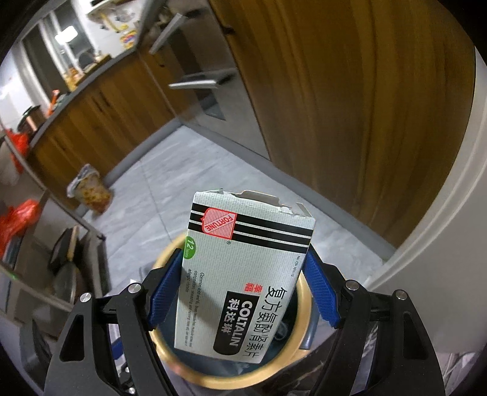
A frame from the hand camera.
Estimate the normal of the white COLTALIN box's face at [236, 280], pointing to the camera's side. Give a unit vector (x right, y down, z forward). x=0.00, y=0.05, z=-1.00
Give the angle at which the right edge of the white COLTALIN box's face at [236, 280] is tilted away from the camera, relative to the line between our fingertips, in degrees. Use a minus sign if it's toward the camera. 0
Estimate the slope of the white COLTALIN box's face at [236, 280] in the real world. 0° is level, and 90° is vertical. 46 deg
